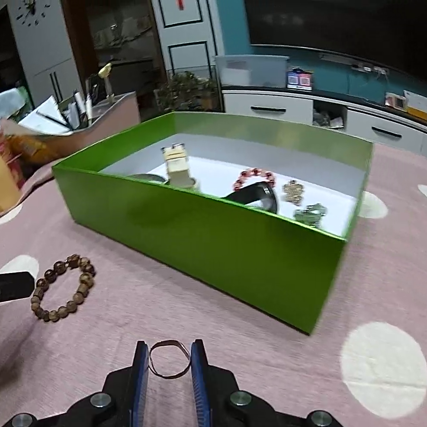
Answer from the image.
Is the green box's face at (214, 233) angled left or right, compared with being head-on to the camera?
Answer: Left.
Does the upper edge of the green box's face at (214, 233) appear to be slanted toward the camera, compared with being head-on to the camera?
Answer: Yes.
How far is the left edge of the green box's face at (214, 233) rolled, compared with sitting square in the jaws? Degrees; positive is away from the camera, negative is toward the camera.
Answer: 40
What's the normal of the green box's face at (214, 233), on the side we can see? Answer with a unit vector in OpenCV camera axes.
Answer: (-0.56, 0.49, -0.67)
